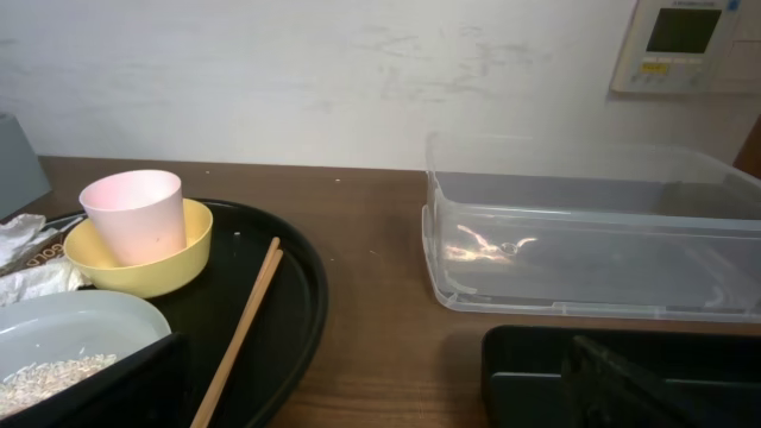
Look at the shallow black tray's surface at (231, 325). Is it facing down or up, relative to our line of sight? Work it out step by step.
Normal (right, down, forward): [0.02, -0.86, -0.50]
Result: Up.
